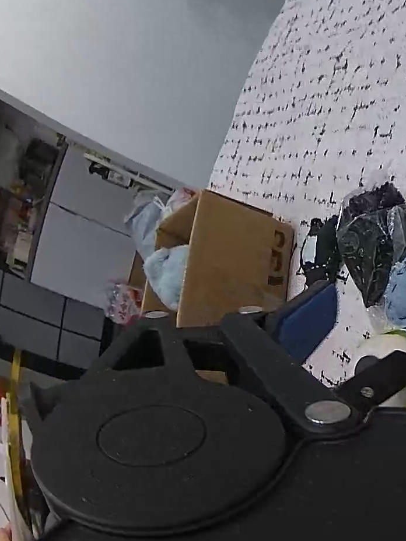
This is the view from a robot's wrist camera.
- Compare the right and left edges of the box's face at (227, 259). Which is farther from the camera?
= Right
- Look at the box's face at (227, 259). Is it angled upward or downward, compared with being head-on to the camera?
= Up
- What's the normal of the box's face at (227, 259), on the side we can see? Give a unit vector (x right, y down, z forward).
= x=0.29, y=-0.16, z=-0.94
